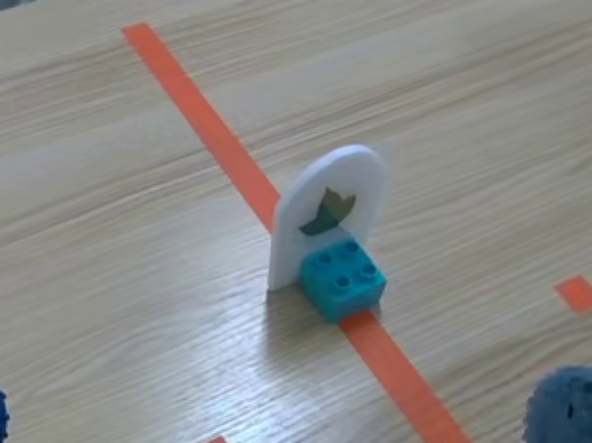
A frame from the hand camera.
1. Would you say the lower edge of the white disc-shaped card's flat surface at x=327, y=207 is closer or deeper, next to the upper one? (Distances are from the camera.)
Deeper.
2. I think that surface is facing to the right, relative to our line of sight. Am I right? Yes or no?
Yes.
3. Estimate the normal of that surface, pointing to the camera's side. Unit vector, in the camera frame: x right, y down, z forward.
[0.53, 0.67, -0.52]
